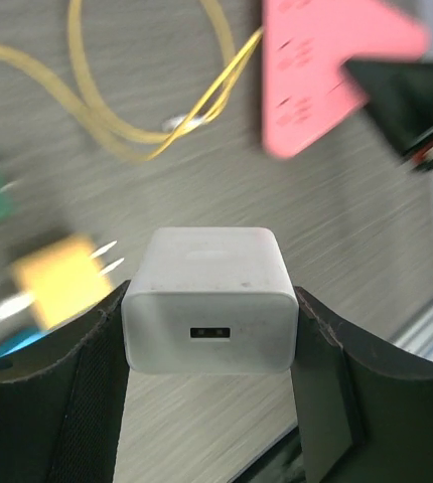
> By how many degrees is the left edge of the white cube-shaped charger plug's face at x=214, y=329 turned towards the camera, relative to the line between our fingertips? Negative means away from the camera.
1
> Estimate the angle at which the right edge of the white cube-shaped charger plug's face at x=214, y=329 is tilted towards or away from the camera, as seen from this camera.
0 degrees
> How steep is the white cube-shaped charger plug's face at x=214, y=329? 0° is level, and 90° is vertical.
37 degrees
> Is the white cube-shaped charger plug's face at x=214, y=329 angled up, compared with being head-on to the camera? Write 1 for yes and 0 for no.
0
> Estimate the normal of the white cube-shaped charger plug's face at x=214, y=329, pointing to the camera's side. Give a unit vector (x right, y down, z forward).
x=0.01, y=0.35, z=-0.93
